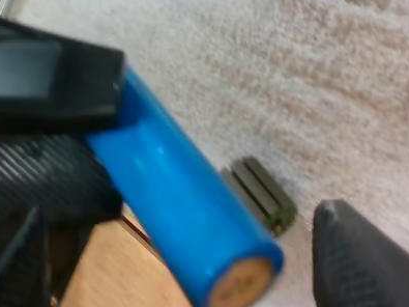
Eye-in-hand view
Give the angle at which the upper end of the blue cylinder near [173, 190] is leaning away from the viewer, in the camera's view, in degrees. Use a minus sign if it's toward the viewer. 33
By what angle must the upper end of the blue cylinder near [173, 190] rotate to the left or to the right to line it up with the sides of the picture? turn it 32° right
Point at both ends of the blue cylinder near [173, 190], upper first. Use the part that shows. [108, 84] and [245, 305]
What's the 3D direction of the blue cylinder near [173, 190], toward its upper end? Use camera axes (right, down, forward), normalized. x=-0.48, y=-0.68, z=0.55
